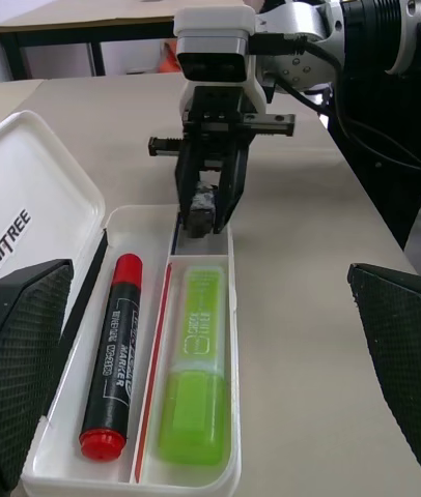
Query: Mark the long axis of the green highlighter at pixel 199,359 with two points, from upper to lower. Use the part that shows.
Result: 207,264 and 190,464
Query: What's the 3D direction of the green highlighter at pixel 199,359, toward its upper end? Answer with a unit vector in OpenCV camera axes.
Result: x=0.04, y=-0.58, z=0.81
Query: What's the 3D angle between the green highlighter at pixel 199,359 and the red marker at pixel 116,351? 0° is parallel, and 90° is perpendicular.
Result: 6 degrees
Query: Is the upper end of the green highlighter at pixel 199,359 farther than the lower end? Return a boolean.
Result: True
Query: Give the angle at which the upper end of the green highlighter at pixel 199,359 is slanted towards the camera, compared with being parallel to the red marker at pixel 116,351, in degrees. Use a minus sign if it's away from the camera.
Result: -1
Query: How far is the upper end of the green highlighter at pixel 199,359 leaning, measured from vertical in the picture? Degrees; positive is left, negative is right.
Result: -5
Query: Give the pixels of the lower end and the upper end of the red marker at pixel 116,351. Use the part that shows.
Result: 99,461 and 131,254
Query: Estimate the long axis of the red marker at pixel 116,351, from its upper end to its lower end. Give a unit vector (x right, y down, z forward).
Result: x=0.06, y=0.60, z=-0.80
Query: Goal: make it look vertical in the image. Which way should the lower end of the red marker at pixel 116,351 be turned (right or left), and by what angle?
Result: Turn it right by 9 degrees
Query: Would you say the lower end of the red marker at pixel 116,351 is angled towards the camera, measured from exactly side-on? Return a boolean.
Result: True
